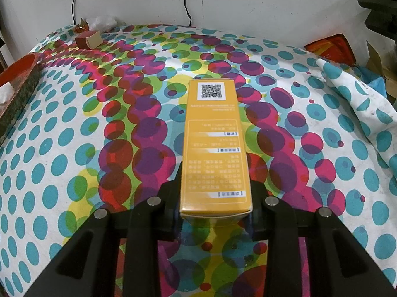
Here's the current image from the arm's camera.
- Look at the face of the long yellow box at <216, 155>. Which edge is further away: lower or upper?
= The upper edge
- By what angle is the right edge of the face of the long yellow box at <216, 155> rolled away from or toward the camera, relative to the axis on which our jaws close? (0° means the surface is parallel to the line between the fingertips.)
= 0 deg
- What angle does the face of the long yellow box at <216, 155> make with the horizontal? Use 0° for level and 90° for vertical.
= 1 deg
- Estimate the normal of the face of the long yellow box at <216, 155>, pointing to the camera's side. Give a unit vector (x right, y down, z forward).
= (-0.05, -0.49, -0.87)
